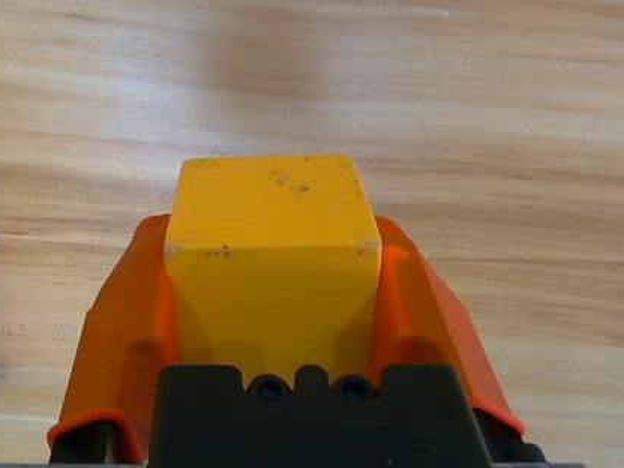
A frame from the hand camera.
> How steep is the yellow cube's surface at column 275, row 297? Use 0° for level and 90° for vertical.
3°.
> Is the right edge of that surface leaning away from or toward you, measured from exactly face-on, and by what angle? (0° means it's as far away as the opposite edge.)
Away by 2°.
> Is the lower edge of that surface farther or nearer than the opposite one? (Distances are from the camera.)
Farther.
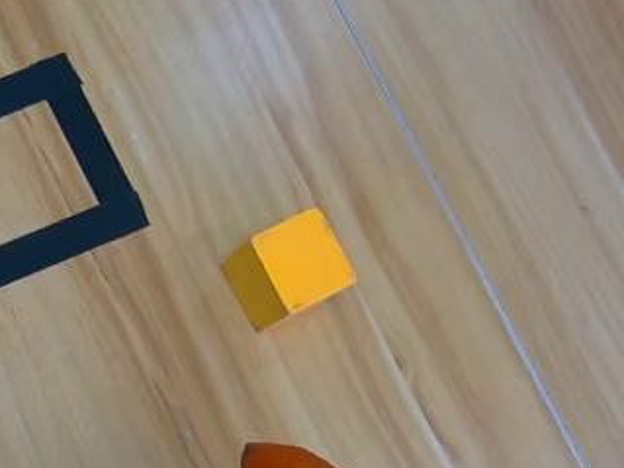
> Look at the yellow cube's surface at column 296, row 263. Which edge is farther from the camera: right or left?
Right.
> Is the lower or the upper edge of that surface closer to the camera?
Lower.
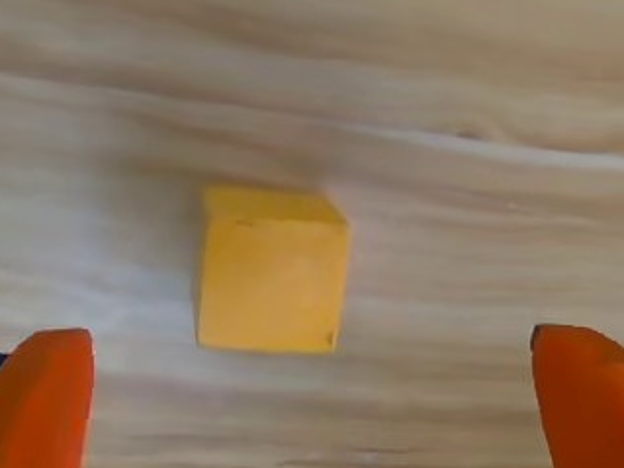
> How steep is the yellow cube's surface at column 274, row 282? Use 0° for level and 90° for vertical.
1°.
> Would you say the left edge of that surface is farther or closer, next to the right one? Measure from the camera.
Closer.
